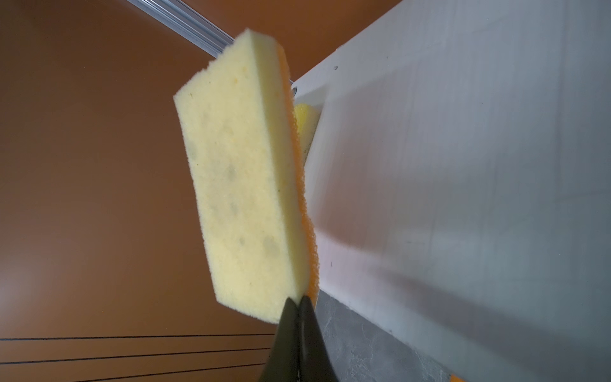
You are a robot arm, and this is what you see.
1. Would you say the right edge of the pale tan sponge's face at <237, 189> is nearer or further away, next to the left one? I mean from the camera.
Nearer
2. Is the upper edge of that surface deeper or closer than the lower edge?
Closer
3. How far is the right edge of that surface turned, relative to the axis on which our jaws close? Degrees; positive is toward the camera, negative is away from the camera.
41
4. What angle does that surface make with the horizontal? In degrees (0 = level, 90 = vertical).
32°
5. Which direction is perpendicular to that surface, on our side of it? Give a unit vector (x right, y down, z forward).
[-0.63, 0.20, -0.75]
